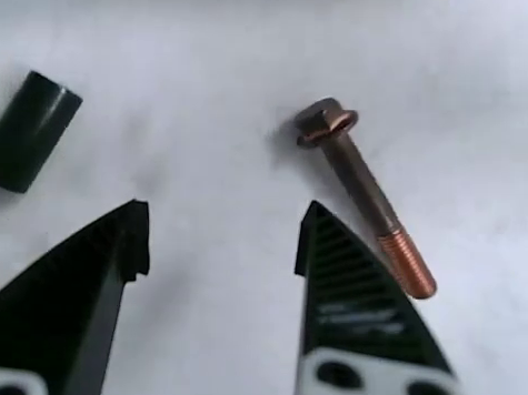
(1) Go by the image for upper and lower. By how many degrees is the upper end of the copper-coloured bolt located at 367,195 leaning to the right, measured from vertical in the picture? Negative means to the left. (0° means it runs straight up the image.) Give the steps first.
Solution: Ends: upper 312,103; lower 428,298
Result: -31
